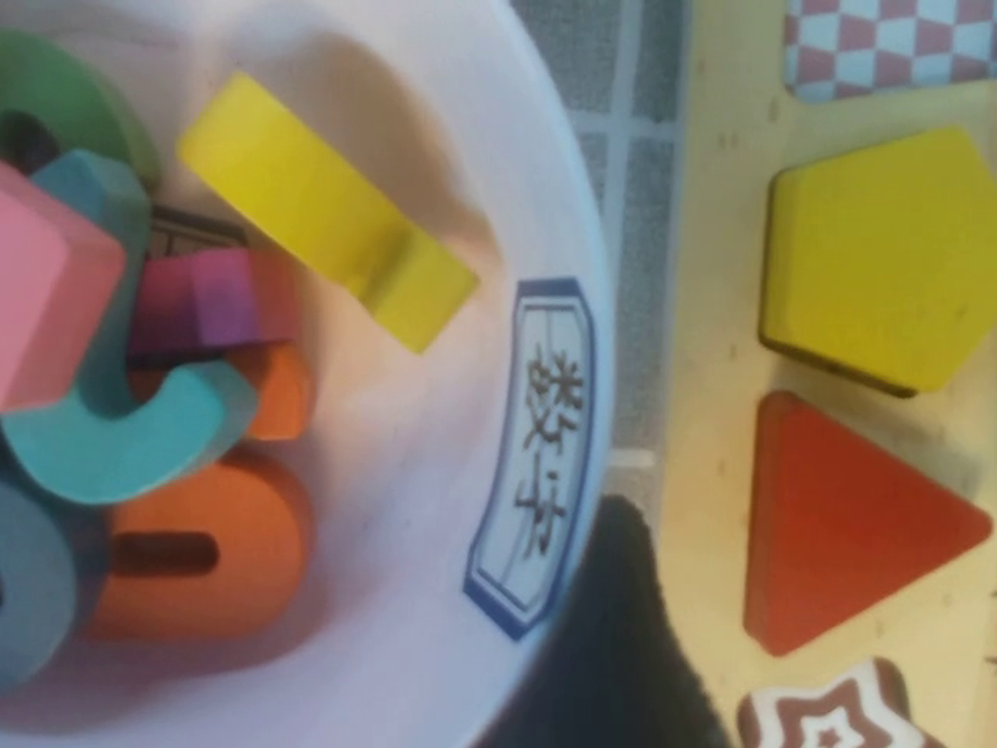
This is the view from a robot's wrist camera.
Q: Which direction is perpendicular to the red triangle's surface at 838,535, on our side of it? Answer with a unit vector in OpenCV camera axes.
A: x=0.06, y=0.06, z=-1.00
